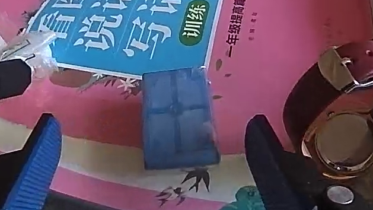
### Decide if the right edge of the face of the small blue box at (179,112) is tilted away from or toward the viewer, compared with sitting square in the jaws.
toward the viewer

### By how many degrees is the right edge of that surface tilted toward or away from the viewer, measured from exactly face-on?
6° toward the viewer

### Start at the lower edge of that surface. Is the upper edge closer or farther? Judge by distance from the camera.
farther

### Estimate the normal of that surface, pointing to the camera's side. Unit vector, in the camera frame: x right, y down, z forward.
(-0.08, -0.47, -0.88)

